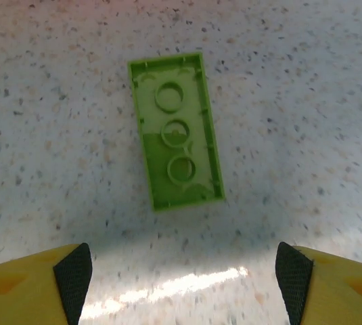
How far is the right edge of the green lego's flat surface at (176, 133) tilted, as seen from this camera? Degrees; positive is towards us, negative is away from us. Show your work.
Normal (right, down, forward): (0.00, 0.01, -1.00)
Result: 1
